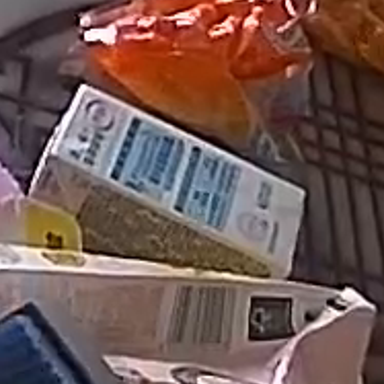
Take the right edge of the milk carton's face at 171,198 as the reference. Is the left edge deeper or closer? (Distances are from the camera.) Closer.
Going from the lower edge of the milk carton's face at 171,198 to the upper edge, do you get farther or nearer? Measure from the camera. Farther.
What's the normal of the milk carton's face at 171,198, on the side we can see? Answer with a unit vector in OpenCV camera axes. [0.44, -0.66, -0.61]
